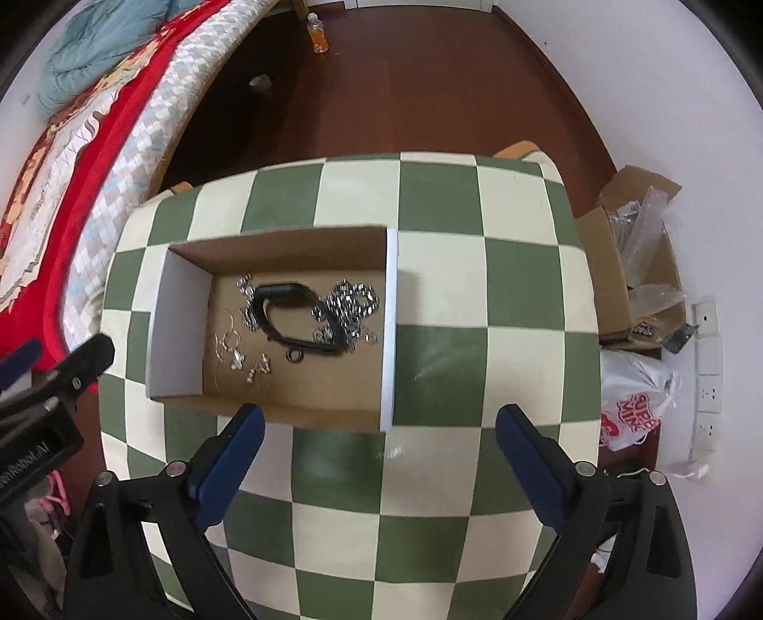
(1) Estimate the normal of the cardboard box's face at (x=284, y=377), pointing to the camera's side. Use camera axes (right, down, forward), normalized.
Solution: [-0.06, -0.18, -0.98]
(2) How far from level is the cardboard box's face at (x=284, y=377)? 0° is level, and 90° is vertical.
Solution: 1°
